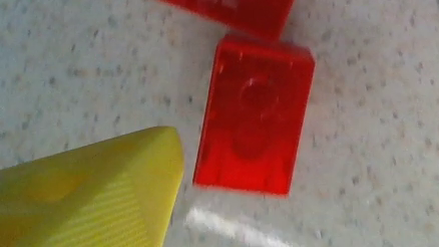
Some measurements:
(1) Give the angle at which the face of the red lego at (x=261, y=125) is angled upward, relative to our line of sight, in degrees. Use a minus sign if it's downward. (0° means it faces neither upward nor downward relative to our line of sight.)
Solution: -22
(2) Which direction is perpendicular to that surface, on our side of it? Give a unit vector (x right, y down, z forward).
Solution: [-0.13, 0.37, -0.92]
